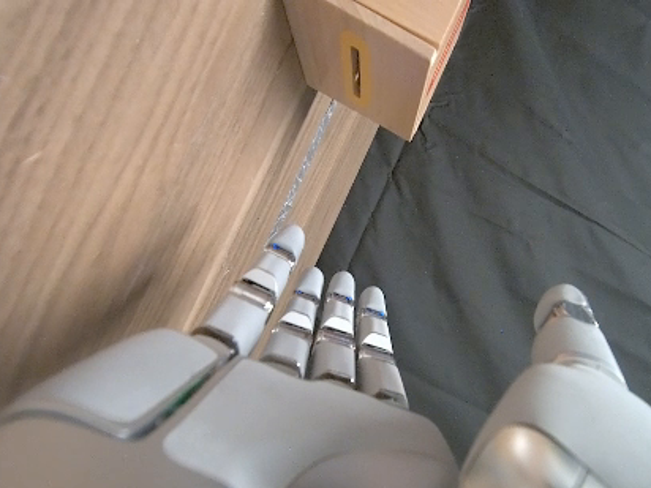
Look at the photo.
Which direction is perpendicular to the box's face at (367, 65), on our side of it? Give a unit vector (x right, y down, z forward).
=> x=-0.49, y=0.87, z=-0.11
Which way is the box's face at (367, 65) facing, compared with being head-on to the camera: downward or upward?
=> Downward
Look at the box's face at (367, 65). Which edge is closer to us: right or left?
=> The right edge
